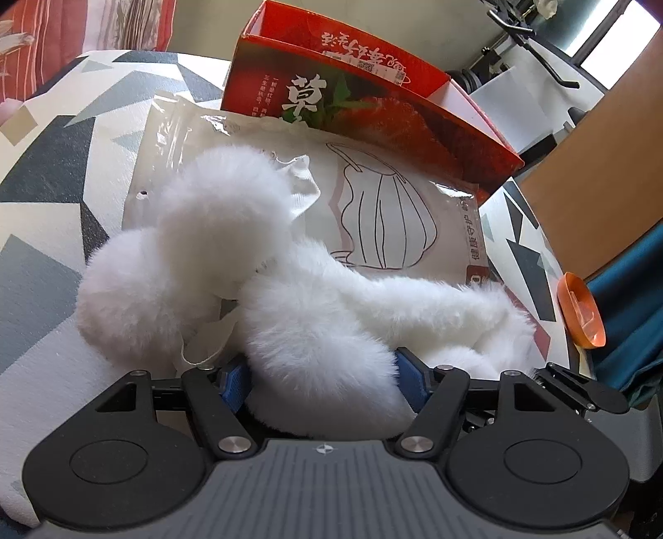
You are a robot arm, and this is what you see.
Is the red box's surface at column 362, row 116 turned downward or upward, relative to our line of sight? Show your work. Normal (right, down, forward): (0.10, 0.83, -0.55)
Result: downward
